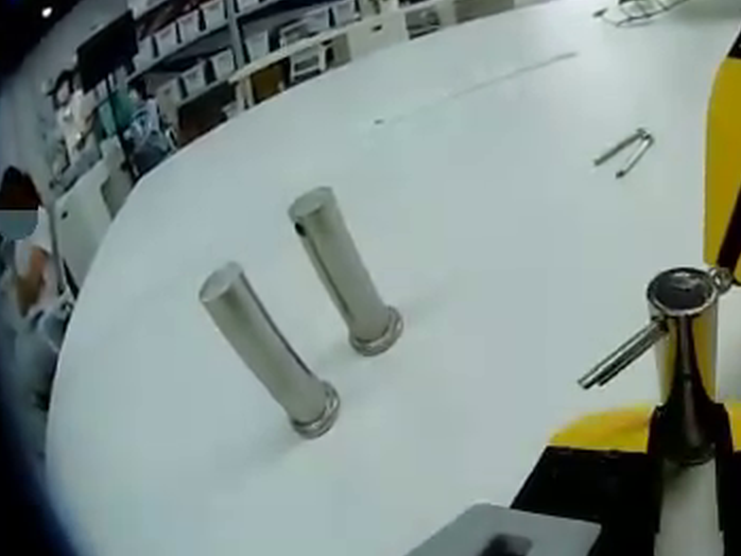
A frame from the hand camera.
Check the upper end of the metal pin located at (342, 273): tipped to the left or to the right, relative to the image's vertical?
to the left
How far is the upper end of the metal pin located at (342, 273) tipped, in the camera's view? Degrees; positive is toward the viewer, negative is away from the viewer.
31
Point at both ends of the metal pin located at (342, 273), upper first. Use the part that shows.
(305, 194) and (387, 349)
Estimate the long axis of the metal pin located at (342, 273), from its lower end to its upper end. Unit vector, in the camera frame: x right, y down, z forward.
(-0.41, -0.75, -0.53)
